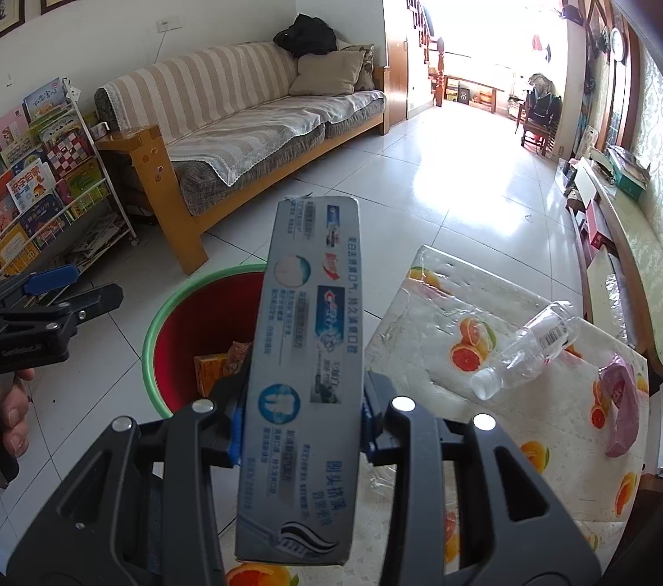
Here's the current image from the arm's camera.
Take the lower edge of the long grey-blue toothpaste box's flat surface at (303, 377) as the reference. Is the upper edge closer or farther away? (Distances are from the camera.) Farther away.
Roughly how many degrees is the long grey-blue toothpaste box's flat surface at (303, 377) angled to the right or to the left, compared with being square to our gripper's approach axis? 0°.
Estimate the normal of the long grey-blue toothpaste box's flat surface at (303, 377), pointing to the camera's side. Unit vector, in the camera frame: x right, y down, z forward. (0.09, -0.43, -0.90)
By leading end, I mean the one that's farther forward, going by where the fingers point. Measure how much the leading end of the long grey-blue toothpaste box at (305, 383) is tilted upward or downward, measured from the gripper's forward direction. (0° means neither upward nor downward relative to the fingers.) Up by 47°.
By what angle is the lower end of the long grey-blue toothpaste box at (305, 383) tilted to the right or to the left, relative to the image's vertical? Left by 5°.
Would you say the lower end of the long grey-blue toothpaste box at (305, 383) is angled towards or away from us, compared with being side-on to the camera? Towards.
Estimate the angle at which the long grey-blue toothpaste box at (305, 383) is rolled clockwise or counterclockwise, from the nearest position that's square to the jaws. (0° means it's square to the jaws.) CW by 7°.
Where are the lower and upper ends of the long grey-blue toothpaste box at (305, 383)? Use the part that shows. (286, 565) and (320, 194)
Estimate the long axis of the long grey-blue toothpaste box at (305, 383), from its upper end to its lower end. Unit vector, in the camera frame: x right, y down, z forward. (-0.04, 0.90, -0.44)
